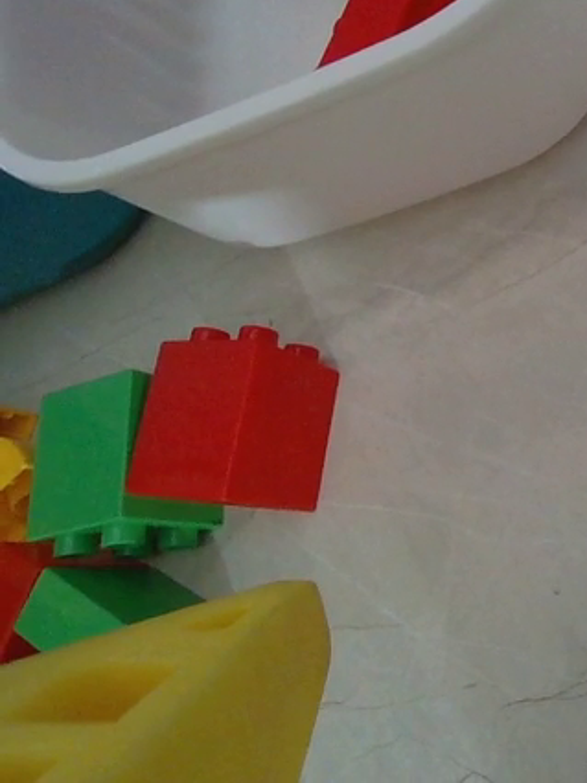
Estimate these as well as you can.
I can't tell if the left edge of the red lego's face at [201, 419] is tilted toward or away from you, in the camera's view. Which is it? away from me
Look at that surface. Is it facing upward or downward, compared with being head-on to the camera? upward
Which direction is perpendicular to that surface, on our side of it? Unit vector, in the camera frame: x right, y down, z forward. [-0.62, -0.23, -0.75]
